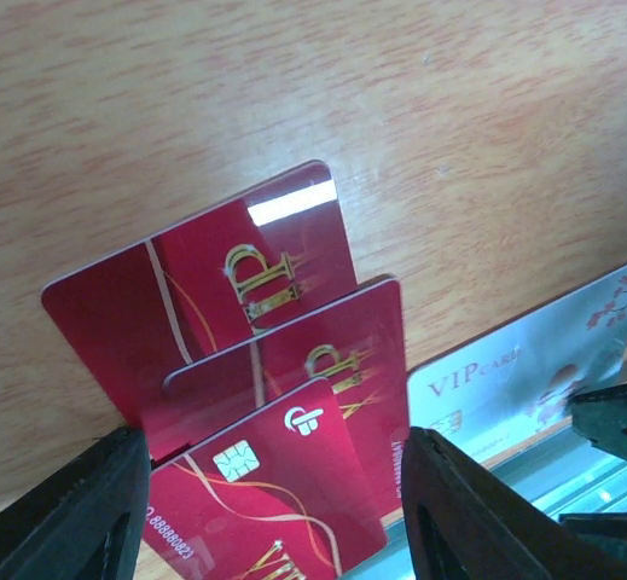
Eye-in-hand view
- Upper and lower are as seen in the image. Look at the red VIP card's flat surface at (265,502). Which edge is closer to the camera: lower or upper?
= upper
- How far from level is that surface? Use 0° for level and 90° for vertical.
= 0 deg
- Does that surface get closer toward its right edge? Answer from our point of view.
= no
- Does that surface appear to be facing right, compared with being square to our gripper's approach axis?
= yes
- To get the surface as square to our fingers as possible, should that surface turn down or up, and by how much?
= turn it 3 deg up
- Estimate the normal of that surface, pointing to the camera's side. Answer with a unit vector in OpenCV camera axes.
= (0.45, 0.45, -0.77)
